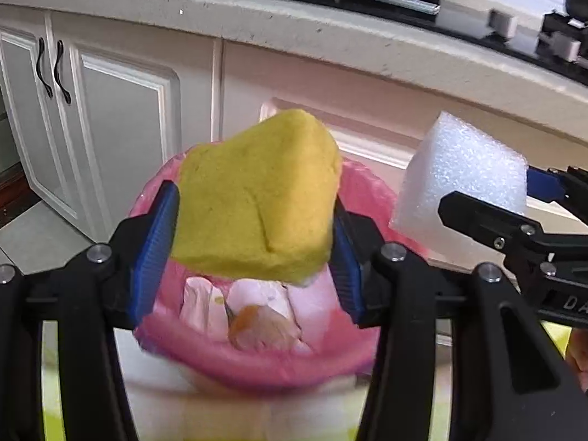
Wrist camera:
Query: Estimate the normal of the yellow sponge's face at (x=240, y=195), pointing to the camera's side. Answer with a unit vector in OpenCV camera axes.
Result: x=-0.47, y=-0.33, z=-0.82
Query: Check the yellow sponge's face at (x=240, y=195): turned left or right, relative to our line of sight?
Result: Left
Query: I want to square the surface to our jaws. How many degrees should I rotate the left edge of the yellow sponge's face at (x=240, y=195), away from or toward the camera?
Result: Turn it toward the camera by 35 degrees
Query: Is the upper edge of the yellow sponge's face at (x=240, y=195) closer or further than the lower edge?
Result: Further
